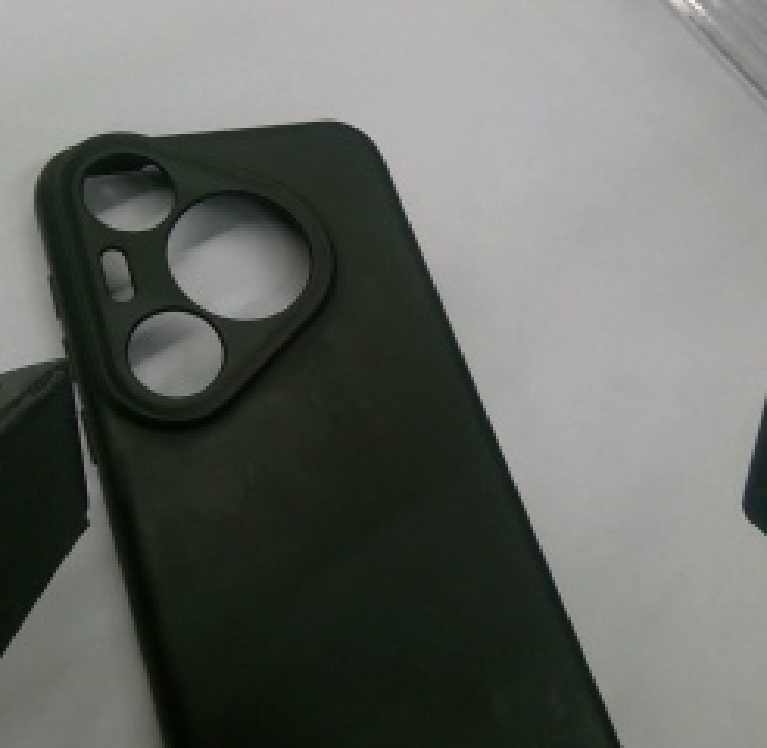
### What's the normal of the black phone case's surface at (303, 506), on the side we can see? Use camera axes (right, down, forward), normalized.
[0.32, -0.33, -0.89]

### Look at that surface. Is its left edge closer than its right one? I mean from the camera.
yep

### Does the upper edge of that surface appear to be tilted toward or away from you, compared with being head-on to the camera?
away from me

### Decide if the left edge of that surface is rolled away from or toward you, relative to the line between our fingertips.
toward me

